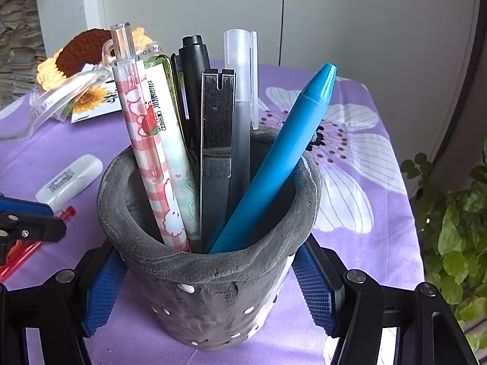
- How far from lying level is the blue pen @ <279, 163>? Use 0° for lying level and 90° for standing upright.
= 58°
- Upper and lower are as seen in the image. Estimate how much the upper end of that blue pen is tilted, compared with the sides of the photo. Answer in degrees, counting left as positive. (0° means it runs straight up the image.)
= -30
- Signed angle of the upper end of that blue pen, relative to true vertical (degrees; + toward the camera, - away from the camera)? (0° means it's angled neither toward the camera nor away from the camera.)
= -26
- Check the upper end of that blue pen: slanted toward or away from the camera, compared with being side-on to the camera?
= toward the camera
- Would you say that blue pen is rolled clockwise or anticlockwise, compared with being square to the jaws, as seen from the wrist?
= clockwise
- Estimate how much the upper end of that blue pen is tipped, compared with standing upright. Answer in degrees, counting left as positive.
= -22
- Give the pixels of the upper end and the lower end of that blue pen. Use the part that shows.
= <331, 64> and <219, 259>
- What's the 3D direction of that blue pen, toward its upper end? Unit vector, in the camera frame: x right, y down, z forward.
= (0.47, -0.82, -0.32)
